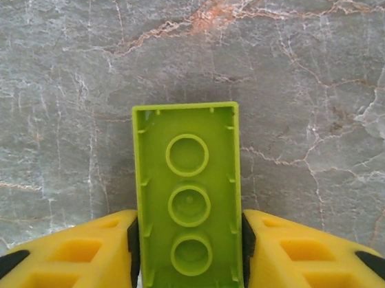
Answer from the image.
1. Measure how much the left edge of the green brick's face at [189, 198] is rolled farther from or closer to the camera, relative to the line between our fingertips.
farther from the camera by 1°
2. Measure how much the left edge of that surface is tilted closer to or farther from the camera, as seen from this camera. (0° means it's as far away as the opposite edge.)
farther from the camera by 1°
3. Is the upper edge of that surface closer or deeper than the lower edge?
closer
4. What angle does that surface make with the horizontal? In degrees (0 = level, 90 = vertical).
0°
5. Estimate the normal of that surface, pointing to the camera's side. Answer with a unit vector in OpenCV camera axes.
(-0.01, 0.13, -0.99)
